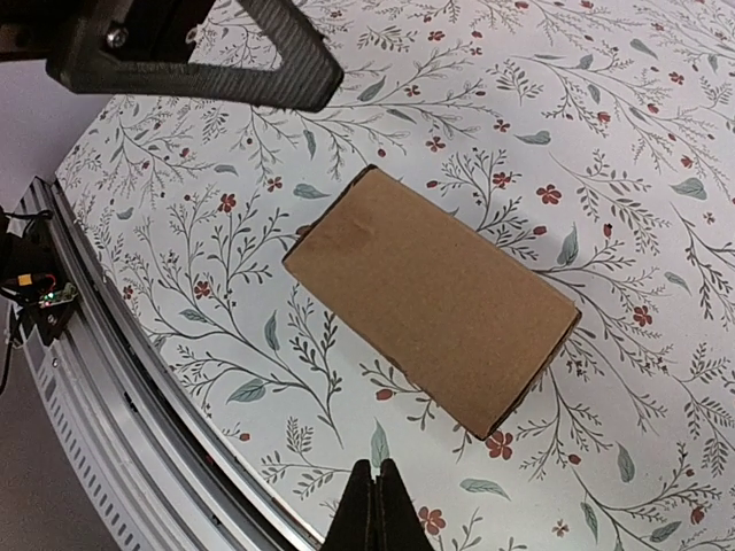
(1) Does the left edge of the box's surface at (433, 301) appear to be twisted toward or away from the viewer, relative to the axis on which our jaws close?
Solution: Away
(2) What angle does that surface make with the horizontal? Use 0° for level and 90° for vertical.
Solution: 1 deg
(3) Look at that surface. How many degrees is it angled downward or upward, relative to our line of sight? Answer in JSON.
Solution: {"direction": "up", "degrees": 15}
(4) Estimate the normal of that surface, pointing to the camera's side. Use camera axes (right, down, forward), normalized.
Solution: x=-0.24, y=-0.32, z=-0.92
